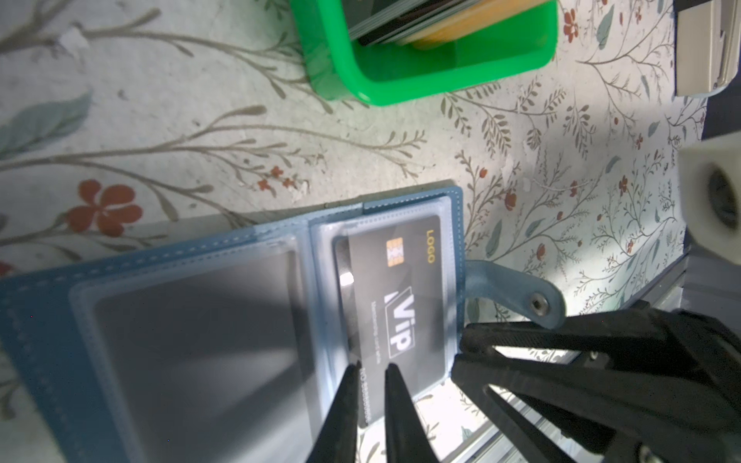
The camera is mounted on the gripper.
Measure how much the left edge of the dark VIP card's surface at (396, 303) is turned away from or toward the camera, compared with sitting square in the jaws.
Toward by 29°.

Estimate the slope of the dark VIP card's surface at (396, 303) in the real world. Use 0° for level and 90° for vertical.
1°.

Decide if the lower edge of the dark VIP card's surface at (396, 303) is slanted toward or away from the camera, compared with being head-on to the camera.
Away.

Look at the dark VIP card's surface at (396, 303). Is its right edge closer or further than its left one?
Further.

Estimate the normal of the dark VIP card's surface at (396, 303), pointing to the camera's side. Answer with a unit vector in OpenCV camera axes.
(0.49, 0.14, -0.86)

